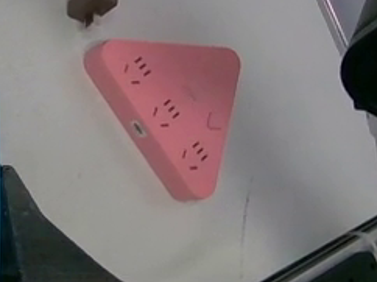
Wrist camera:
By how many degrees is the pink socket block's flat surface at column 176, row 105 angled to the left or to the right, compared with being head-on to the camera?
Right by 35 degrees.
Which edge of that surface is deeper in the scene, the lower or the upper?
Upper.
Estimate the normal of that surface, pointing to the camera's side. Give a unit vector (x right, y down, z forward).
[0.58, -0.13, -0.80]
